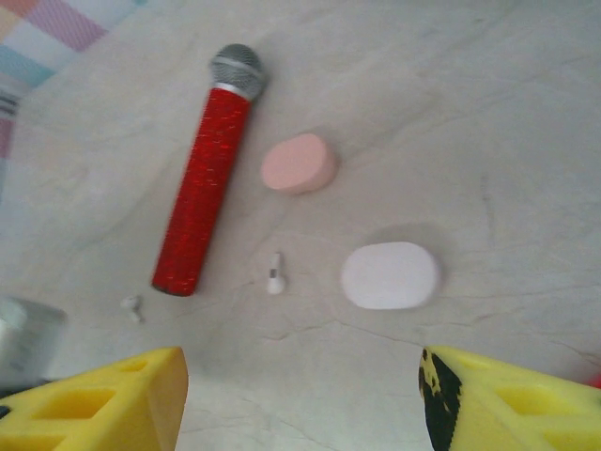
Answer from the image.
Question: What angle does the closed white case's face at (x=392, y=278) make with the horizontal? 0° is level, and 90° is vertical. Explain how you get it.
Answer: Normal (right, down, forward): x=-0.53, y=-0.21, z=-0.82
Up: x=-0.54, y=-0.21, z=-0.82
Result: 0°

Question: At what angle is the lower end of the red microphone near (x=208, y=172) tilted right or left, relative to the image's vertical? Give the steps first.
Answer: Ends: lower (x=169, y=294); upper (x=248, y=46)
Result: left by 18°

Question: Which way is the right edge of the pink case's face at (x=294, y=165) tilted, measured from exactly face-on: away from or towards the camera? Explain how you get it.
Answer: Normal (right, down, forward): x=-0.53, y=-0.20, z=-0.82
Result: towards

